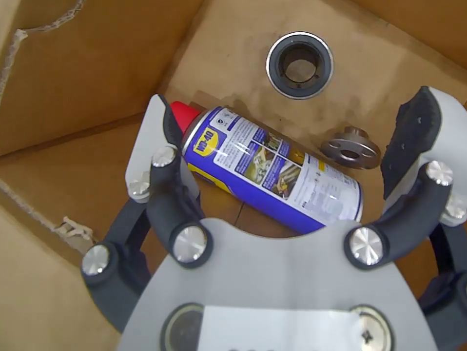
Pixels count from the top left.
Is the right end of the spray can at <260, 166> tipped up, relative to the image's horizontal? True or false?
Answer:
false
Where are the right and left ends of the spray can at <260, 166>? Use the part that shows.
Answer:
<357, 225> and <167, 108>
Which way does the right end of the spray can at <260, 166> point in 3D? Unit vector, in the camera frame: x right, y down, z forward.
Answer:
x=0.85, y=0.53, z=-0.05
